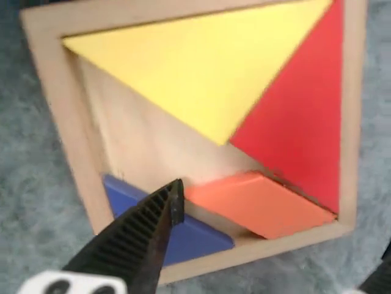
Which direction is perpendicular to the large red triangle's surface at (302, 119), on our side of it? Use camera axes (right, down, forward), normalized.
[0.16, 0.31, -0.94]
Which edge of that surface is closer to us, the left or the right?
left
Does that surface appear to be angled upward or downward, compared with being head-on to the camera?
down
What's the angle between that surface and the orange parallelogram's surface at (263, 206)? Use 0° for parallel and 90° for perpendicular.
3°
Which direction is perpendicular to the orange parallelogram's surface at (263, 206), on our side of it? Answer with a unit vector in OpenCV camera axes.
[0.14, 0.35, -0.93]
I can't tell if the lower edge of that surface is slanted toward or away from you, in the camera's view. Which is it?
away
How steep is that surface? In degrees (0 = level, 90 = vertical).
2°
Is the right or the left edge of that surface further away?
right
